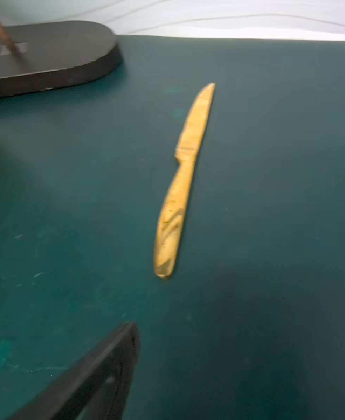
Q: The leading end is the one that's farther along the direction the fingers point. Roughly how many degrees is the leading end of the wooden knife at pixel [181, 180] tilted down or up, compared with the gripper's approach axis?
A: 28 degrees up.
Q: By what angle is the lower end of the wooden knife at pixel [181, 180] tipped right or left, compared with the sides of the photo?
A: 14 degrees left.
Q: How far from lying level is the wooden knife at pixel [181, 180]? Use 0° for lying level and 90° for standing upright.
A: 0 degrees.
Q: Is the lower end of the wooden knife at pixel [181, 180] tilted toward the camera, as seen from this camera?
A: Yes.
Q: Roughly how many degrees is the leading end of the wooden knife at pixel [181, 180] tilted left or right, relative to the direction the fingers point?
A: 3 degrees right.
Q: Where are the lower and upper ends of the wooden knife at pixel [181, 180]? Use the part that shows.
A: [157, 277] and [206, 80]
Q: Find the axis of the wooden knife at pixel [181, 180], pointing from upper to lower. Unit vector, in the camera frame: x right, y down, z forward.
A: [-0.21, 0.82, -0.53]
